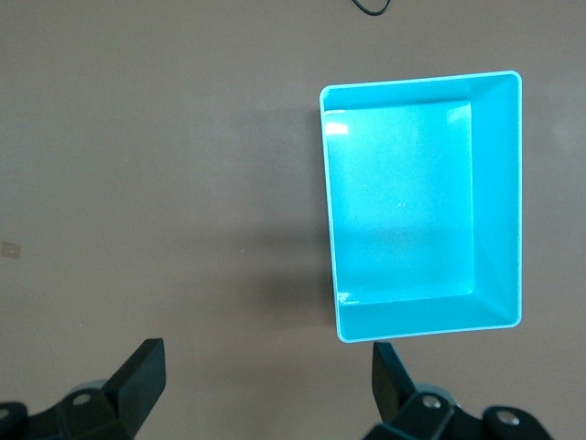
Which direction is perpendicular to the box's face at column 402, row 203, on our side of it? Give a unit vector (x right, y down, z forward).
(0.01, 0.14, -0.99)
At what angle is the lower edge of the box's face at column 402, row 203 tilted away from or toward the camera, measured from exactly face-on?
Away by 6°
